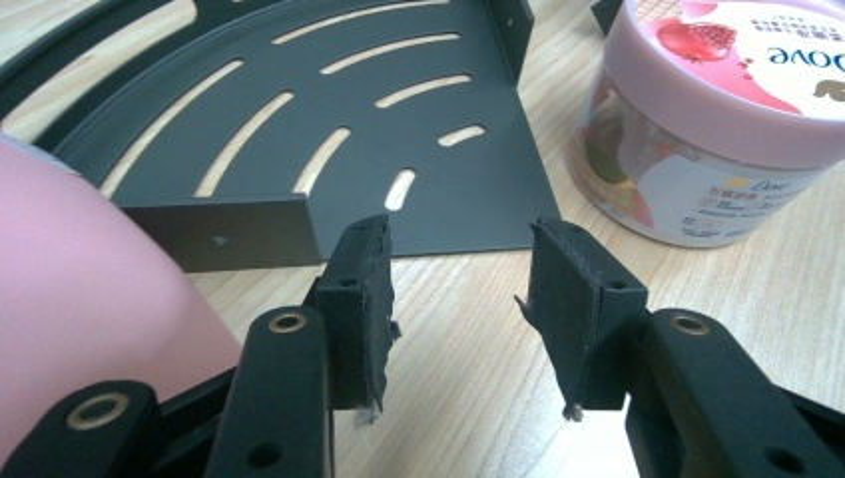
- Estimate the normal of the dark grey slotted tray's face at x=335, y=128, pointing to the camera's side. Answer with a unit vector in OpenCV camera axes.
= [0.05, -0.55, -0.84]
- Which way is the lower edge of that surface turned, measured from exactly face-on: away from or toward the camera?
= Toward.
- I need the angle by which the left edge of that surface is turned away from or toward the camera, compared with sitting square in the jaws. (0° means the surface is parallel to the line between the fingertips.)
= Toward by 3 deg.
